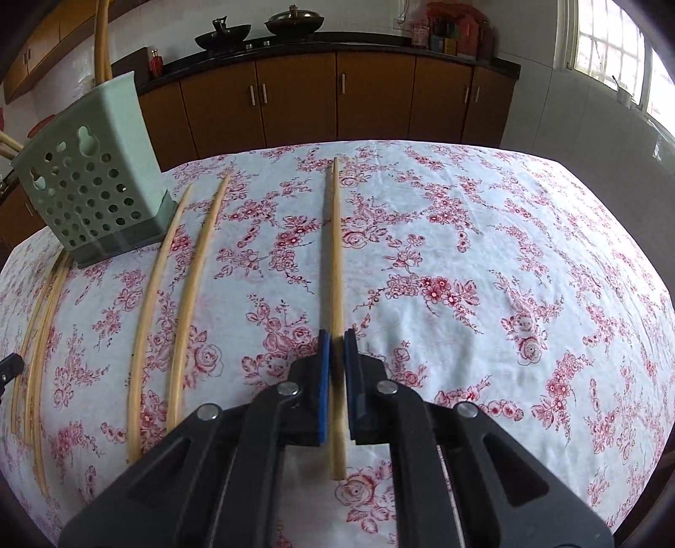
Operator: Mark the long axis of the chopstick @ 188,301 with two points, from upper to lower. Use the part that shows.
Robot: 227,173 and 173,433
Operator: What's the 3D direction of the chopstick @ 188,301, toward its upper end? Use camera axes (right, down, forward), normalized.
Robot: [-0.15, -0.76, 0.63]
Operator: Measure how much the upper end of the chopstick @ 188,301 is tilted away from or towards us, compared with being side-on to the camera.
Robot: Away from us by 42°
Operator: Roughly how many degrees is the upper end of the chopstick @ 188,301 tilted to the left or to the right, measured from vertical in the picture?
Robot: To the right by 12°
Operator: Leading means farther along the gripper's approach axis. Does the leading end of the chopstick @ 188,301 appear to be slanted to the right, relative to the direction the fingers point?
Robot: No
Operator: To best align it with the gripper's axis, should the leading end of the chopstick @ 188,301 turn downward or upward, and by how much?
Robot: Turn it downward by 36°
